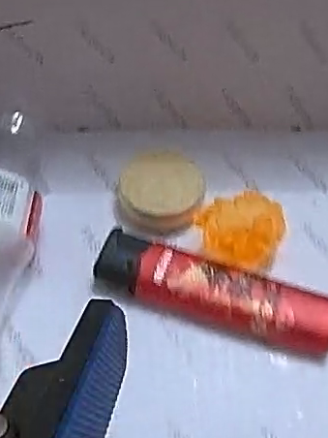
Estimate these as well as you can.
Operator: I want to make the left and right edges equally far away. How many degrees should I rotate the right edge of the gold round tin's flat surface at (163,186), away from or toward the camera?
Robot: Turn it 5 deg away from the camera.
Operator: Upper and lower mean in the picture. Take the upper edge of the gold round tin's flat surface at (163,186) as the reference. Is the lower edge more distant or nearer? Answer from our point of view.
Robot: Nearer.
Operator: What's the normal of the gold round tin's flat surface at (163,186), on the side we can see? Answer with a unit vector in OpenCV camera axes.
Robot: (-0.07, -0.58, -0.81)
